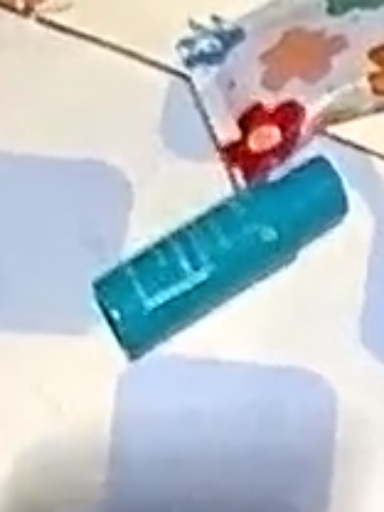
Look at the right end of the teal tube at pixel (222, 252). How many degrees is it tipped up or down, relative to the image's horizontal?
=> 32 degrees up.
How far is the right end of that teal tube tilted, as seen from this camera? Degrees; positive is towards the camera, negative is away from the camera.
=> -7
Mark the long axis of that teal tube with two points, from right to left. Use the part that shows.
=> (344, 177) and (104, 329)
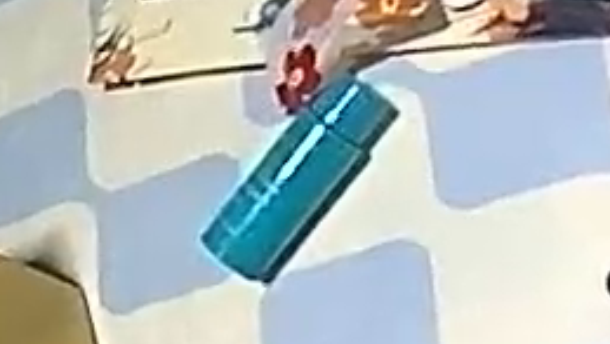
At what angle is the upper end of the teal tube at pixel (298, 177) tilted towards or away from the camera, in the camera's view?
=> 0 degrees.
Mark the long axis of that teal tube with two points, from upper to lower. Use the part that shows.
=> (374, 83) and (222, 271)
